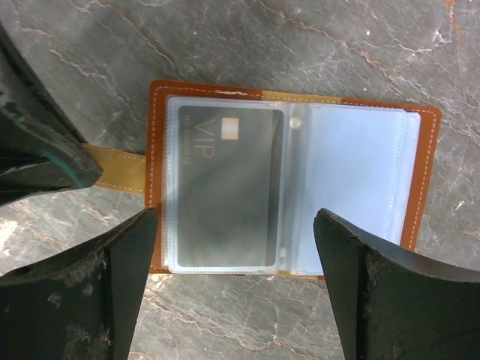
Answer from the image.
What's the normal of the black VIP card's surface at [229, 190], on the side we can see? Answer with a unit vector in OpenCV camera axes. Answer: (0.07, 0.16, -0.99)
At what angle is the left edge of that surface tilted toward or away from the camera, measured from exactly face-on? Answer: Toward by 2°.
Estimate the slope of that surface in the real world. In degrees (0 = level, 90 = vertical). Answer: 1°.
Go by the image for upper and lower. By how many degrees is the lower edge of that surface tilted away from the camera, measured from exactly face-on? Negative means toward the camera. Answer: 11
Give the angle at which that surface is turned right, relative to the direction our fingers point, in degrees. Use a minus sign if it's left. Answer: 4
